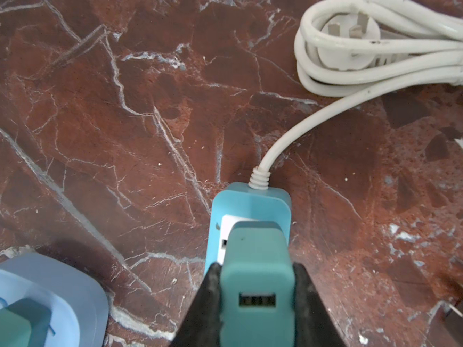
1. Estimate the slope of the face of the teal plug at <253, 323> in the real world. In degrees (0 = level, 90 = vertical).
8 degrees
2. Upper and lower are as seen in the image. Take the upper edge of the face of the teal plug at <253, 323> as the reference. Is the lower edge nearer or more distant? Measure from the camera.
more distant
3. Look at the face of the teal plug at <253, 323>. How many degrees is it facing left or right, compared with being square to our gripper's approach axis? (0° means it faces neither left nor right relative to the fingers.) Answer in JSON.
{"direction": "left", "degrees": 1}
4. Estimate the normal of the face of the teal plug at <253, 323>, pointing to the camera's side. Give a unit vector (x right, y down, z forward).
x=-0.10, y=0.09, z=-0.99
